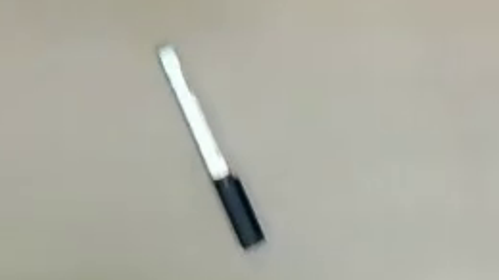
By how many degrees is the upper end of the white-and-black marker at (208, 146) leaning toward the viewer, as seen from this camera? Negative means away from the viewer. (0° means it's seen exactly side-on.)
-5
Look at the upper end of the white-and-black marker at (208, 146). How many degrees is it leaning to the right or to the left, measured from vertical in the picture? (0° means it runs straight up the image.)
26° left.
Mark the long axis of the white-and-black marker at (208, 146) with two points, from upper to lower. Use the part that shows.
(160, 47) and (255, 245)
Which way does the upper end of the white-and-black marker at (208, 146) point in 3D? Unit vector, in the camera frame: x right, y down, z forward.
[-0.43, -0.90, 0.07]
